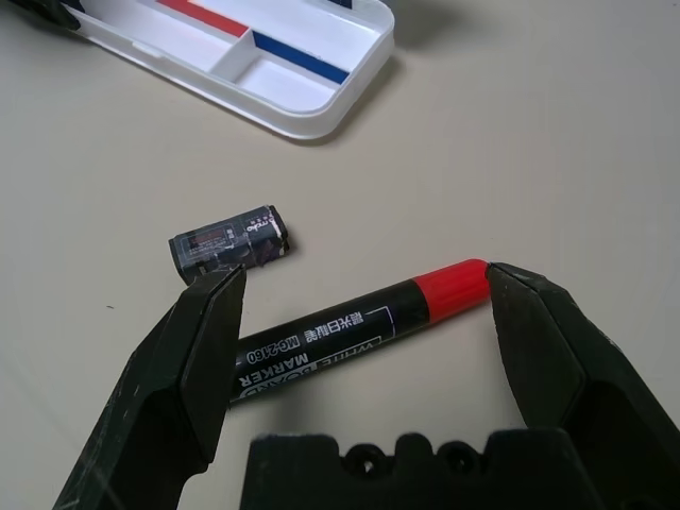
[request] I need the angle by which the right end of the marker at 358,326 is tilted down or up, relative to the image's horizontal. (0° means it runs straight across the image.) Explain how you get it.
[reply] Ends: right 491,274; left 224,378
Result: 21° up
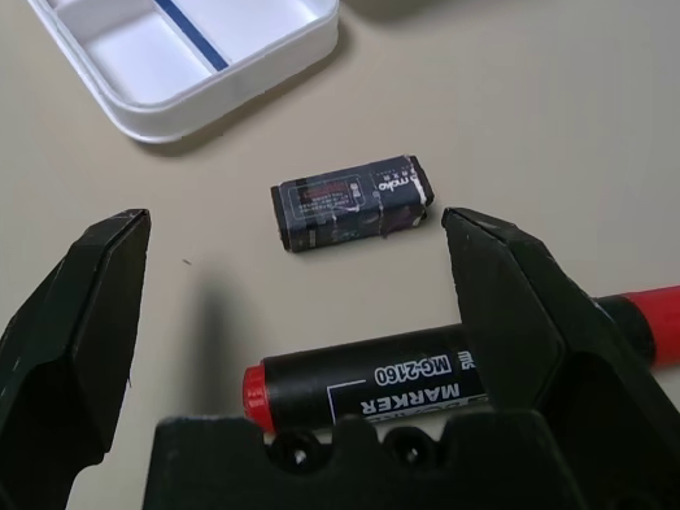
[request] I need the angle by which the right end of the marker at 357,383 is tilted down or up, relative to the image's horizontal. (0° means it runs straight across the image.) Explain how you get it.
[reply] Ends: right 478,365; left 243,400
Result: 8° up
